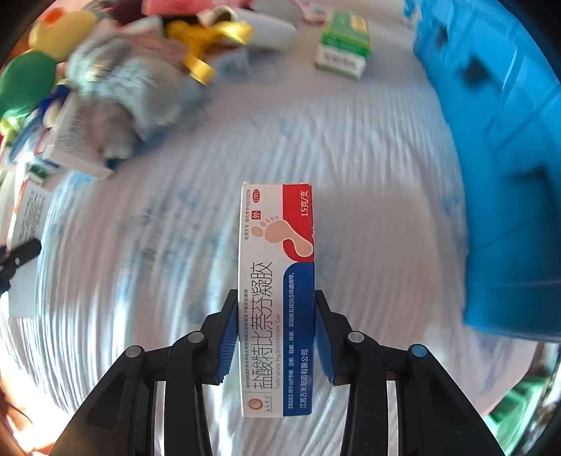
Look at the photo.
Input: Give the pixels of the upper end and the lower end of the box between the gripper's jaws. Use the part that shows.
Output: x=279, y=183 and x=274, y=417
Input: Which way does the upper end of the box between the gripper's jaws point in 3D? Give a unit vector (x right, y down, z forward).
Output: (0.02, -0.96, 0.29)
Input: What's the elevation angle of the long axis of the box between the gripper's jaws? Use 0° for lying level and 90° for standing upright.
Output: 0 deg
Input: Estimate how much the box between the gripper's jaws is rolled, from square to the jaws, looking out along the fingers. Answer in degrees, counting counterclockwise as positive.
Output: -1
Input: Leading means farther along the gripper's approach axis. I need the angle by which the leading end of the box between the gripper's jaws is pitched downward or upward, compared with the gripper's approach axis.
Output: 61 deg up
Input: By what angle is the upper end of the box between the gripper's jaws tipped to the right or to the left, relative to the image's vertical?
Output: 1 deg right
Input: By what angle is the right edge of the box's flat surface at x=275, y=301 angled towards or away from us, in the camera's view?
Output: 0 deg
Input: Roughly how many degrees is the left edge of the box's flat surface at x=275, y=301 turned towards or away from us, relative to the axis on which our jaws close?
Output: 0 deg
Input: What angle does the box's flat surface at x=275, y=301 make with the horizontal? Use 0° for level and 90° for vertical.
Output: 2 deg
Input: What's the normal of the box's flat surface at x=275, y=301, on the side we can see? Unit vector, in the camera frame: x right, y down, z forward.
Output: (0.03, -0.29, -0.96)
